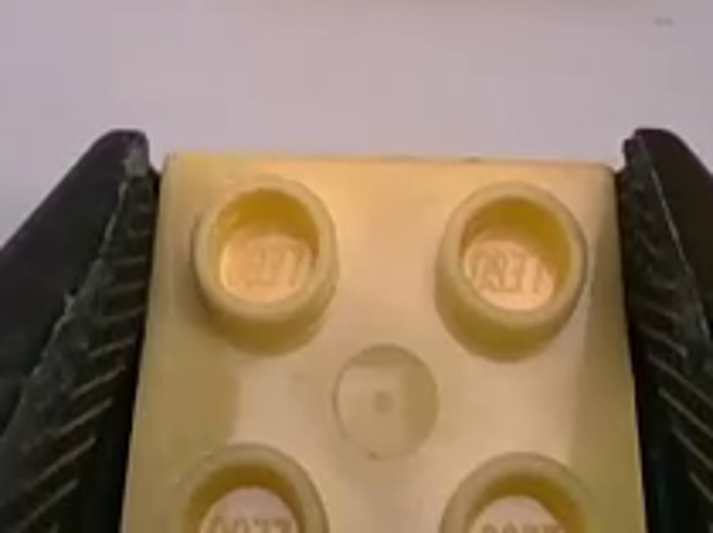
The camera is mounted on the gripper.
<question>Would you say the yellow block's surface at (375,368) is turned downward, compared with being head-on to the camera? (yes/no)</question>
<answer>no</answer>
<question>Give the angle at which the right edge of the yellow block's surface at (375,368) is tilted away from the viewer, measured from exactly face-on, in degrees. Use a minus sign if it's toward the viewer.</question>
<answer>2</answer>
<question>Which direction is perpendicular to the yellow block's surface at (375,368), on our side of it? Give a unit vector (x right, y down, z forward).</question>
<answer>[0.01, -0.25, -0.97]</answer>
